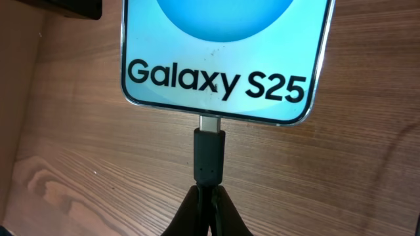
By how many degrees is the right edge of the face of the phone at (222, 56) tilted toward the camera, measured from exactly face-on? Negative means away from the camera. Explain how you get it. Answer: Normal (right, down, forward): x=-0.20, y=0.18, z=-0.96
Result: 8
